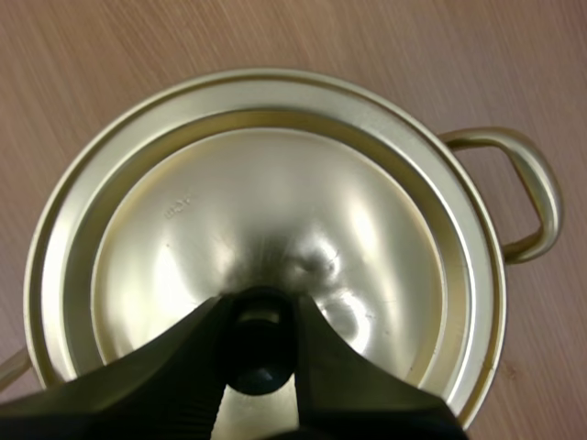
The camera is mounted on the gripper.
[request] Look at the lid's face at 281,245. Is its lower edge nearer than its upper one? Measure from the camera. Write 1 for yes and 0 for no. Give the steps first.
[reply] Normal (right, down, forward): [0.01, 0.08, -1.00]
Result: 0
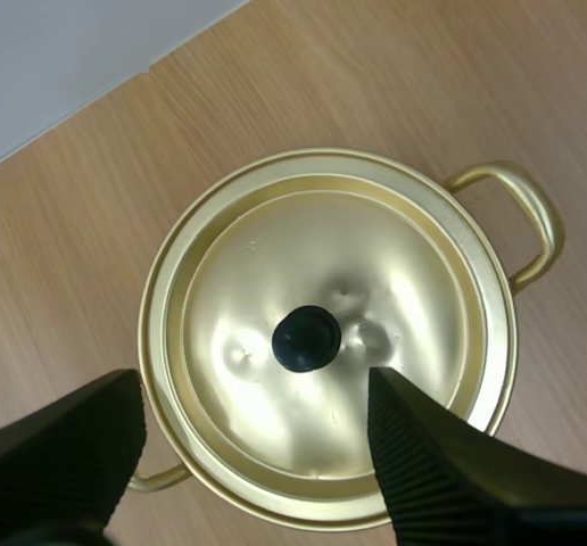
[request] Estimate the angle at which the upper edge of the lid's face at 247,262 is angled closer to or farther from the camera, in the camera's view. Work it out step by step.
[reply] Normal (right, down, forward): [-0.18, -0.09, -0.98]
Result: Farther from the camera by 7 deg
